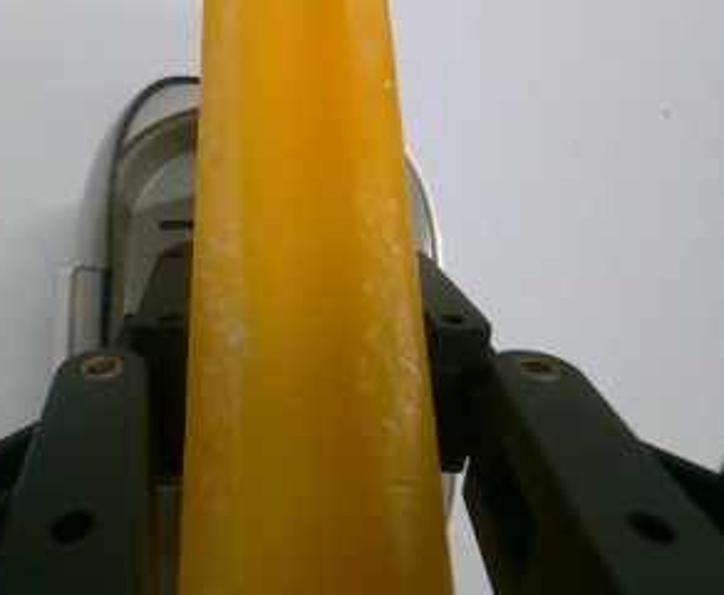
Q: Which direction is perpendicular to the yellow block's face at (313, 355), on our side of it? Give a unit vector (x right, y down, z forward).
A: (0.17, -0.23, -0.96)
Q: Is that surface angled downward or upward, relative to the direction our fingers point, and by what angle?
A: 31 degrees upward
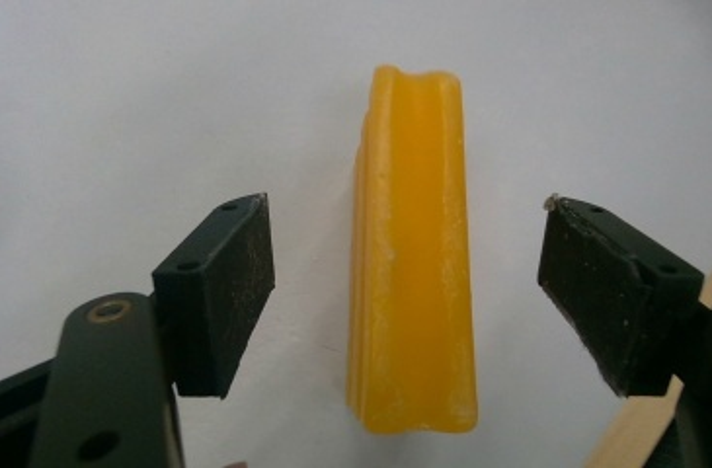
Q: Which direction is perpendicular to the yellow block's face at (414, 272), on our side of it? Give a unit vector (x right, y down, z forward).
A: (0.08, -0.30, -0.95)
